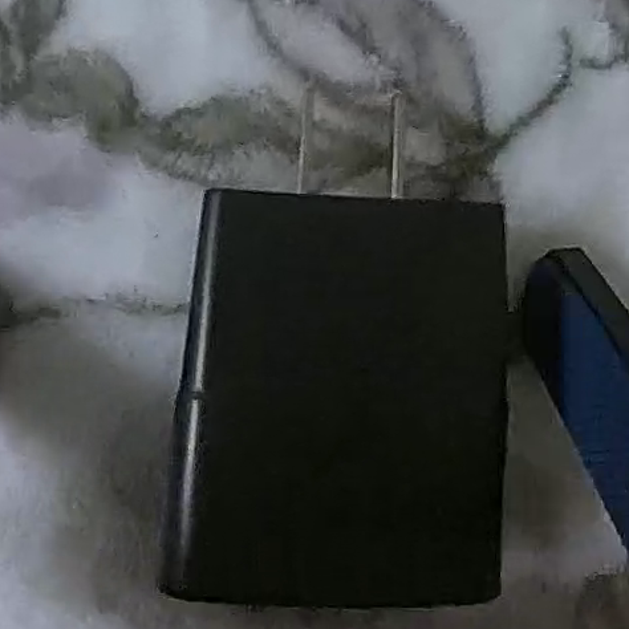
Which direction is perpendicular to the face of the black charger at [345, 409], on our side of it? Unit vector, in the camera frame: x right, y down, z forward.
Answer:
[0.09, -0.04, -1.00]
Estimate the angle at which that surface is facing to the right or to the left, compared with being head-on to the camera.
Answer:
7 degrees right.
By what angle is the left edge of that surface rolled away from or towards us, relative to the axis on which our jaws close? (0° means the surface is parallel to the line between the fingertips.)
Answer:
1 degree away.
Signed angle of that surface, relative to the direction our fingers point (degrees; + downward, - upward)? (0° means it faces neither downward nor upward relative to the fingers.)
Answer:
-37
